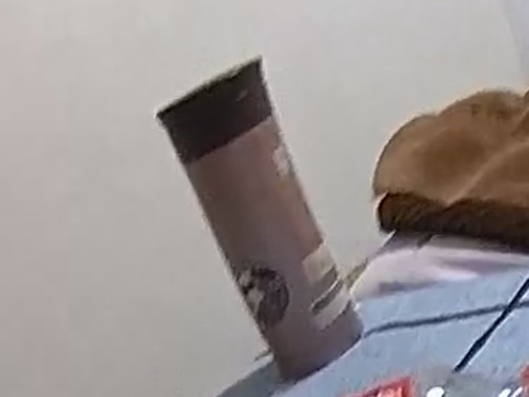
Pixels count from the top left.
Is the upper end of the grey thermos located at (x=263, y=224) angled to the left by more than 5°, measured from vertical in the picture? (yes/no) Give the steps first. Ends: upper (x=209, y=80); lower (x=327, y=365)
Result: yes
